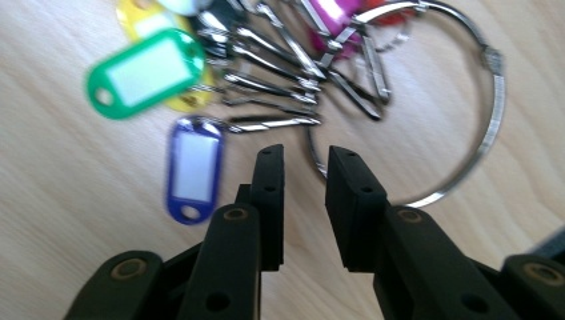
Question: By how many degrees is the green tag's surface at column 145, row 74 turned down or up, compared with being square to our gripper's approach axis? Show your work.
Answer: Normal (right, down, forward): x=0.07, y=0.27, z=-0.96
Fingers: x=-0.01, y=-0.31, z=0.95
Result: Up by 2 deg

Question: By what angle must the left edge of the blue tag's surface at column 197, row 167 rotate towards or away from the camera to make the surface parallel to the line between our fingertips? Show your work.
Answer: Normal (right, down, forward): x=0.12, y=0.31, z=-0.94
Line between the fingertips: x=1.00, y=0.01, z=0.01
Result: Turn it away from the camera by 7 deg

